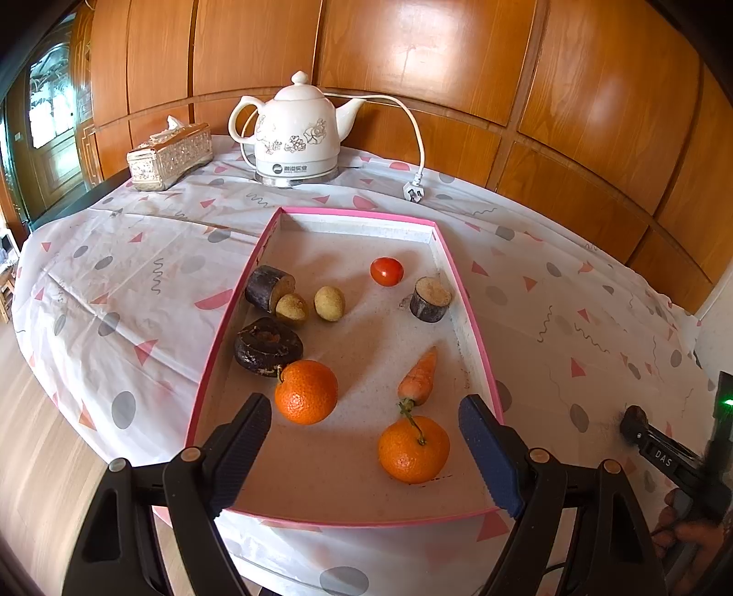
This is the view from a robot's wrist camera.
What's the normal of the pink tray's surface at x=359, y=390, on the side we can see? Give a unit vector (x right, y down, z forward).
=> [0.13, -0.71, -0.70]
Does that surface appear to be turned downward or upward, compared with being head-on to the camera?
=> up
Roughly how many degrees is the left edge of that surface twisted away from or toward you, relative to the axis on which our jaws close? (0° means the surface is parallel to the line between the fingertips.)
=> 6° toward
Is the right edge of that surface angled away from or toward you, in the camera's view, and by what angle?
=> 7° away
